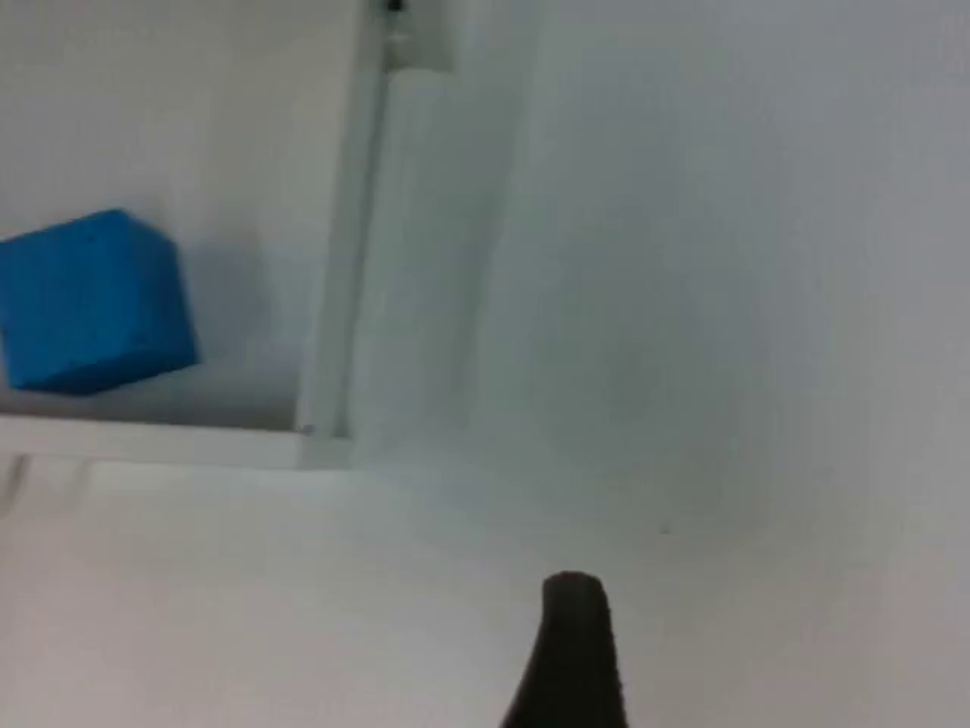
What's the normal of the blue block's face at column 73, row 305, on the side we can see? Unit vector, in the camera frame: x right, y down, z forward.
x=-0.04, y=-0.19, z=-0.98
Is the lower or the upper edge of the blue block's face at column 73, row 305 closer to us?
the lower edge
